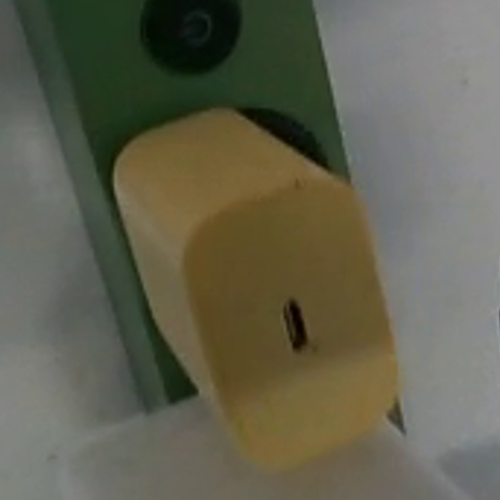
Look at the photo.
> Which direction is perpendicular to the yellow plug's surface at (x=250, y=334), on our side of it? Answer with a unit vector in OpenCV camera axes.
x=0.34, y=0.31, z=-0.89
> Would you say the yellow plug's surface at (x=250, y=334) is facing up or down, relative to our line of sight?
Down
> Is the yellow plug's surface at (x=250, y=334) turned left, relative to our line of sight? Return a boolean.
False
